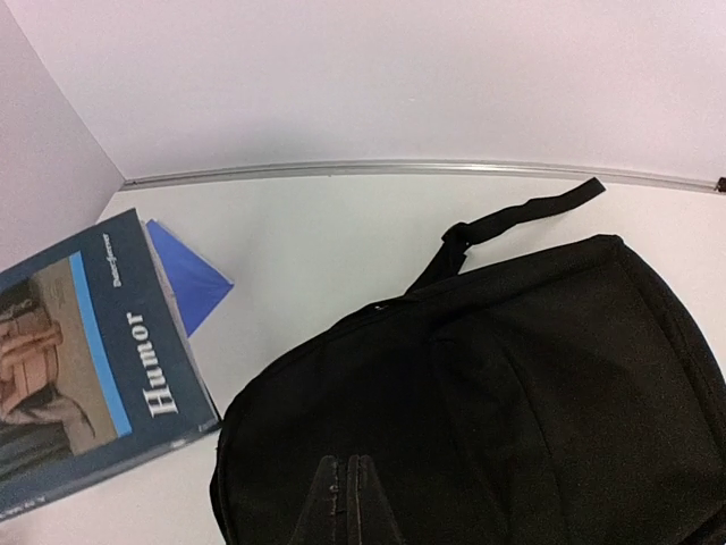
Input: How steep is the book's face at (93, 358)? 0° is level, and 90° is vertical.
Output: 22°
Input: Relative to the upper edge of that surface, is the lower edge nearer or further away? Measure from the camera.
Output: nearer
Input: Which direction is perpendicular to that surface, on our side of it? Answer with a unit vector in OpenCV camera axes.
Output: [0.20, -0.51, -0.84]
